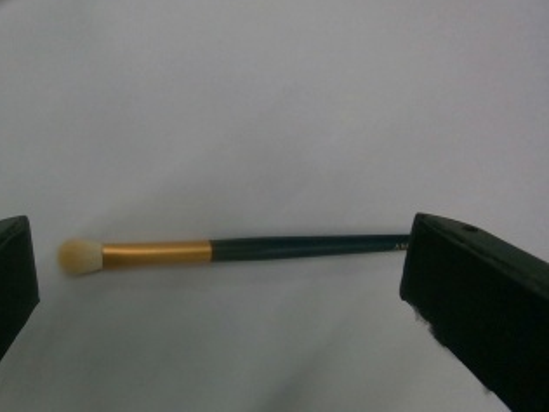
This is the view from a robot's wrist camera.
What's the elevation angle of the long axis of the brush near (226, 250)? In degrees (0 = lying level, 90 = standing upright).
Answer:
1 degree
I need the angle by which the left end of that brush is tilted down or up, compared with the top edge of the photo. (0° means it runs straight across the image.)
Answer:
3 degrees down
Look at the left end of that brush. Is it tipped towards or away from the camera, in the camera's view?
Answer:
towards the camera
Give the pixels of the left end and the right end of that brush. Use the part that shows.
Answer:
(59, 257) and (409, 242)
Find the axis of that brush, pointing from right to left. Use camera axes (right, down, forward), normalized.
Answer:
x=-0.92, y=0.02, z=-0.40
